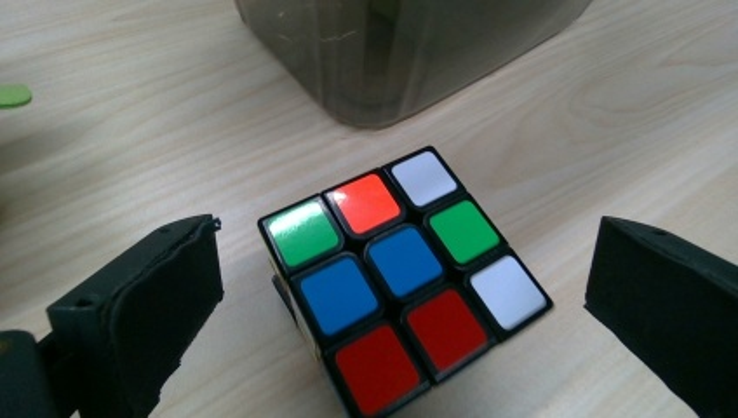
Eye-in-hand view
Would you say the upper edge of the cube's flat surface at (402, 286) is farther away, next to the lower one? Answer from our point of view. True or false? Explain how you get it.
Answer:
Normal (right, down, forward): [0.08, -0.48, -0.87]
Result: true
